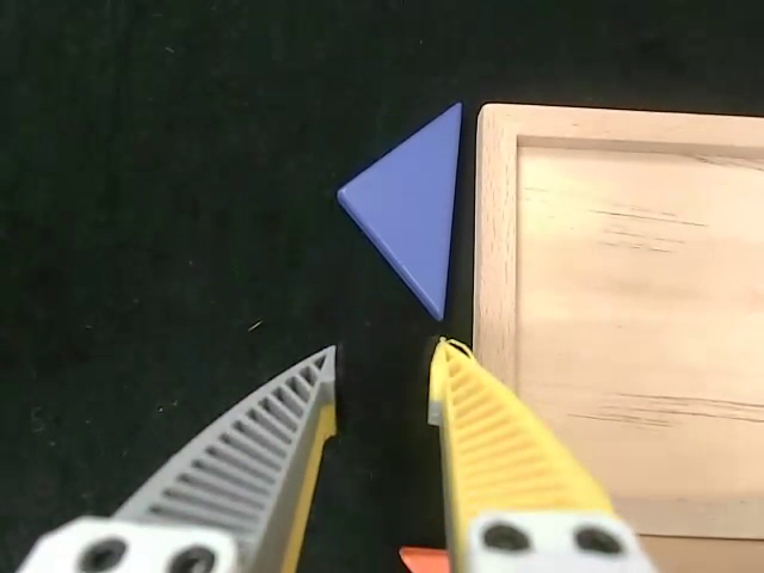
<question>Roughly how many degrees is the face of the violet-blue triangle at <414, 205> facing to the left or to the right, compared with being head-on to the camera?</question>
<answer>To the right by 6°.</answer>
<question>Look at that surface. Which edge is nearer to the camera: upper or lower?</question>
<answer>The lower edge.</answer>
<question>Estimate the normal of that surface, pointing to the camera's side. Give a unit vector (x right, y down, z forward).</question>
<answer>[0.04, -0.17, -0.99]</answer>
